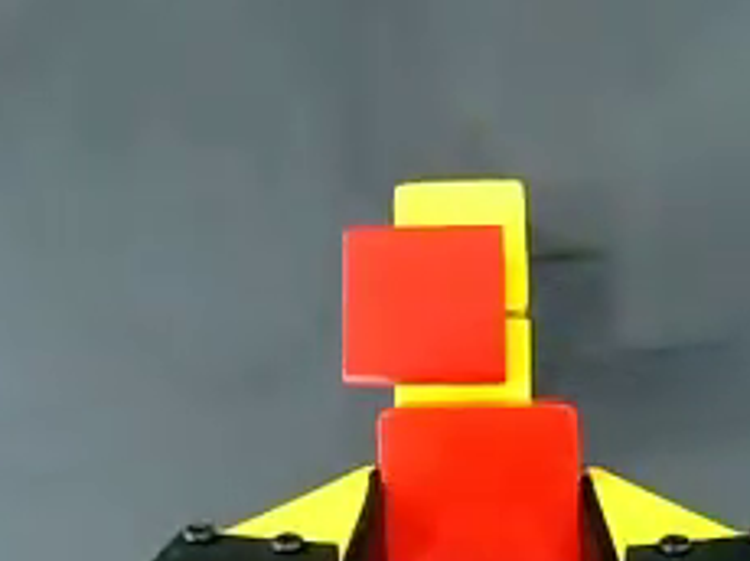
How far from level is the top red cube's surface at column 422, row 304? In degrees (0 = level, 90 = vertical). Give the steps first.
Normal (right, down, forward): (-0.19, -0.16, -0.97)
Up: (-0.21, -0.14, -0.97)
Result: 2°
